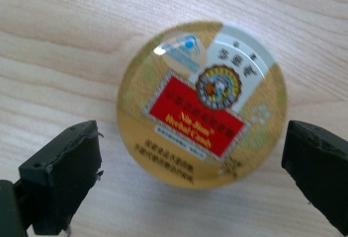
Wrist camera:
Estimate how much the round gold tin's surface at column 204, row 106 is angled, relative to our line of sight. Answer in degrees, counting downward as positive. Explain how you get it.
Normal (right, down, forward): [0.03, 0.24, -0.97]
Result: 11
